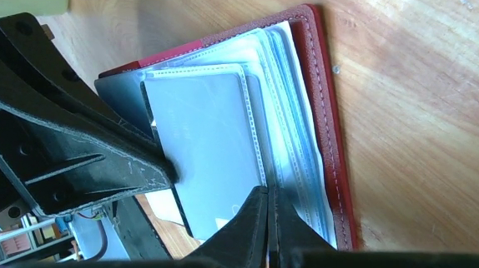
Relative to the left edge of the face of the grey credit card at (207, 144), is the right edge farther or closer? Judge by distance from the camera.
Closer.
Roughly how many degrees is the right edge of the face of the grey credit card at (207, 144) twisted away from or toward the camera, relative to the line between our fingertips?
Toward the camera by 32°.
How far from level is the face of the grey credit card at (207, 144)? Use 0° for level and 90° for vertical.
17°.
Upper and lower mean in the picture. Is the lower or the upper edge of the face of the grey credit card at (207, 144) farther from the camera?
The lower edge.
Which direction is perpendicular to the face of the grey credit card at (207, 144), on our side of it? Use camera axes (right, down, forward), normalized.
[-0.61, 0.29, -0.74]
